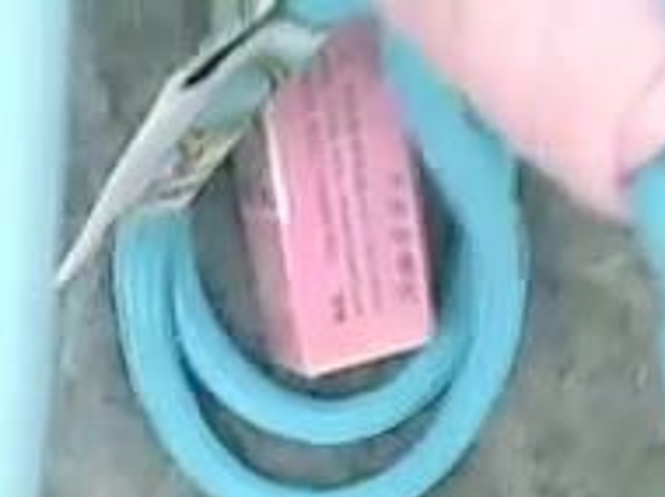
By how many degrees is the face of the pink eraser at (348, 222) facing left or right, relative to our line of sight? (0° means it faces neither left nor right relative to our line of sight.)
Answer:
right by 14°
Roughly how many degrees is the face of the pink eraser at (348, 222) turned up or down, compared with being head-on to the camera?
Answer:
down by 5°
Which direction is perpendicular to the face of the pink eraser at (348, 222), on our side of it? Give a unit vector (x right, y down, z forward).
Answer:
[0.23, 0.09, -0.97]
